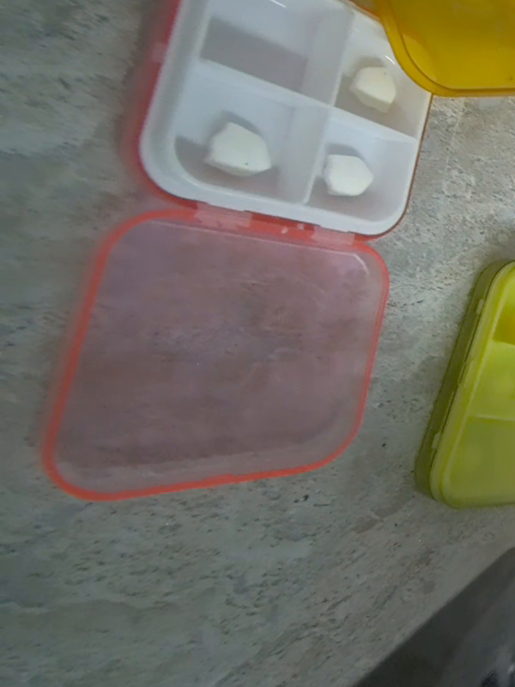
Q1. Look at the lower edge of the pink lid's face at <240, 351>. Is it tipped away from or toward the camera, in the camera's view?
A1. Away.

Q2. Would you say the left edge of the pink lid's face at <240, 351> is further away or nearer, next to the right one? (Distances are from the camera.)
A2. Nearer.

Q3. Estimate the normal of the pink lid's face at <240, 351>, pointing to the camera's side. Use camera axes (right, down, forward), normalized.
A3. (0.32, 0.24, -0.92)

